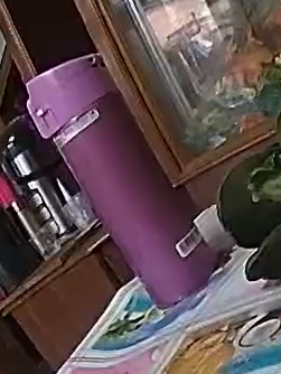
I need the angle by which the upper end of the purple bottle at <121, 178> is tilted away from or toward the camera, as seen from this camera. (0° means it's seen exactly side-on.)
Toward the camera by 3 degrees
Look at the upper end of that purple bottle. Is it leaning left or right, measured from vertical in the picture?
Left
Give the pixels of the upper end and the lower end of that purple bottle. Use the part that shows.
<66, 55> and <185, 298>
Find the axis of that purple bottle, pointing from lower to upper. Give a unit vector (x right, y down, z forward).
(-0.50, -0.86, -0.08)
